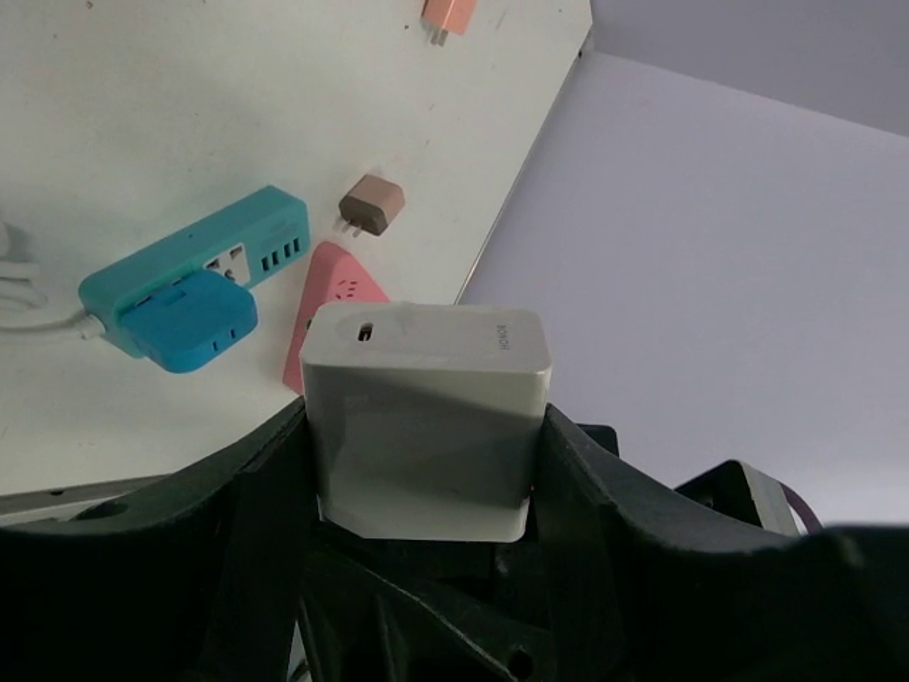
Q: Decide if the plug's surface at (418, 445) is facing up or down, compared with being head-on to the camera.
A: Down
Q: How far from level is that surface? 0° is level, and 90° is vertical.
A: 58°
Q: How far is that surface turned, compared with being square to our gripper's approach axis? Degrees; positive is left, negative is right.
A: -1
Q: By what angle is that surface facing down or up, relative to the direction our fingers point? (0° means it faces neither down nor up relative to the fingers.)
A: Up by 18°
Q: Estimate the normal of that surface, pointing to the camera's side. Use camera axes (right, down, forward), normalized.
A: [0.01, 0.54, -0.84]
